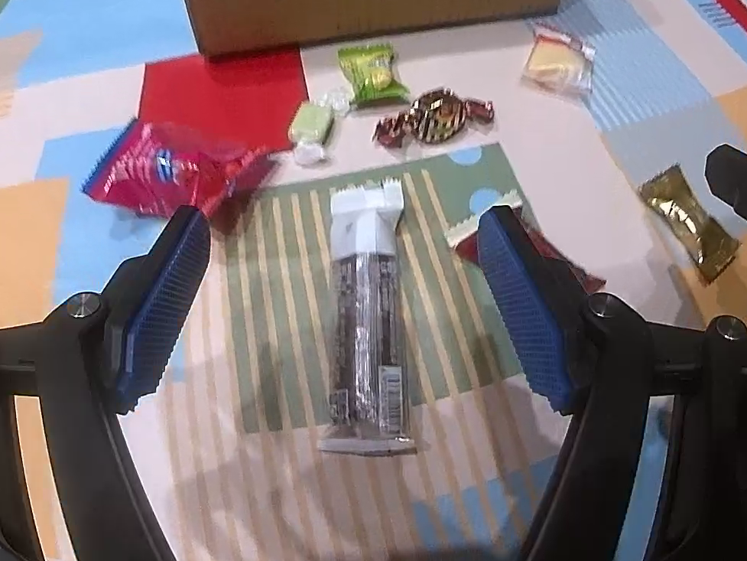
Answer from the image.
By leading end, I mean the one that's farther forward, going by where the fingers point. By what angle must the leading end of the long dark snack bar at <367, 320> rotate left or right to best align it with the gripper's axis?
Turn it 1 degree right.
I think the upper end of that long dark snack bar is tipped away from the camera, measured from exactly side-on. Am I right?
Yes.
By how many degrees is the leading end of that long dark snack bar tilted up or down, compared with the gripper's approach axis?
29 degrees up.
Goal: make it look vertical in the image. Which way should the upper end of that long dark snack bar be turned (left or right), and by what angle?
Turn it 2 degrees right.
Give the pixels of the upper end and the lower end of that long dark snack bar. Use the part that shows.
<361, 181> and <372, 456>
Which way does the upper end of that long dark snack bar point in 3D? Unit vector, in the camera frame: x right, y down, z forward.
(-0.05, -0.92, 0.38)
